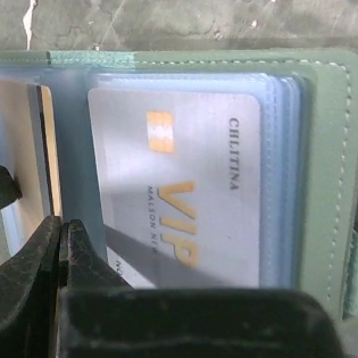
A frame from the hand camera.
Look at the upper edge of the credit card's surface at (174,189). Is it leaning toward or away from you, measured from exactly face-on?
Toward me
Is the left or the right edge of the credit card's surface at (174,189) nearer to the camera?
The right edge
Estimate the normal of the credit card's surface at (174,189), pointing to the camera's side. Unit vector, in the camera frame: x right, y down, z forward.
(-0.57, 0.33, -0.75)
